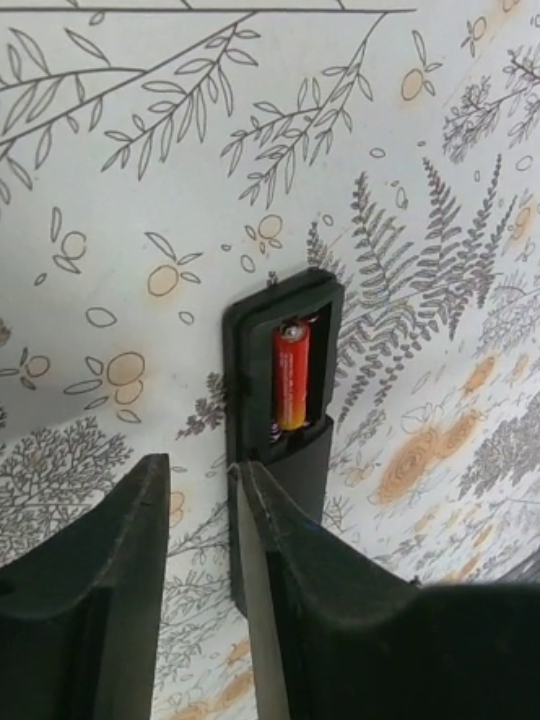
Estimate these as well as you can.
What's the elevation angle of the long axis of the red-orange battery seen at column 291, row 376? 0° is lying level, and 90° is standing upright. 3 deg
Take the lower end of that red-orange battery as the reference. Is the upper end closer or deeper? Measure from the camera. Closer
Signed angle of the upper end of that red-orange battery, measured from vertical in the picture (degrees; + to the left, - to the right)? -1
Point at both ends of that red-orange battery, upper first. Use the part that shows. column 291, row 320 and column 290, row 431
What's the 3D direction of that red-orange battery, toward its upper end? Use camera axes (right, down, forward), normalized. [-0.01, -0.81, -0.59]
